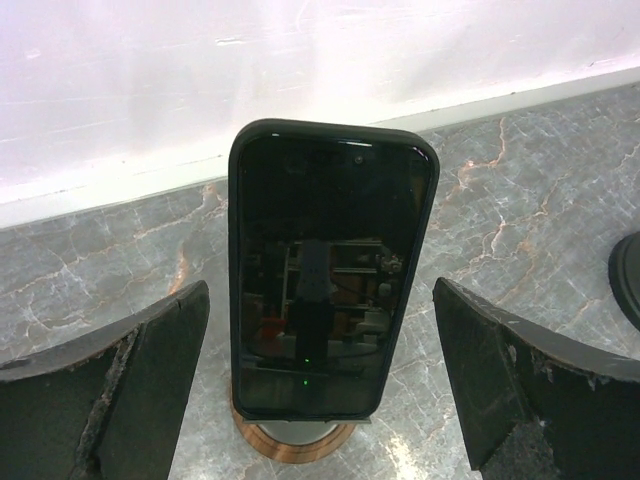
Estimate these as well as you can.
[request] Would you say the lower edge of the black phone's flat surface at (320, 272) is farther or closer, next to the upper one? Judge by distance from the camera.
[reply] Farther.
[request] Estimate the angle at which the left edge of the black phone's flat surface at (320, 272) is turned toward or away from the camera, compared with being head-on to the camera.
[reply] 7 degrees toward the camera.
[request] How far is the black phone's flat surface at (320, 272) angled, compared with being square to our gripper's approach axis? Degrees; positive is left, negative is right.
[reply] -7
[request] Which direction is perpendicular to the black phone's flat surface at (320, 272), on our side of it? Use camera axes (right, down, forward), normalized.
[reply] x=0.10, y=0.49, z=-0.87
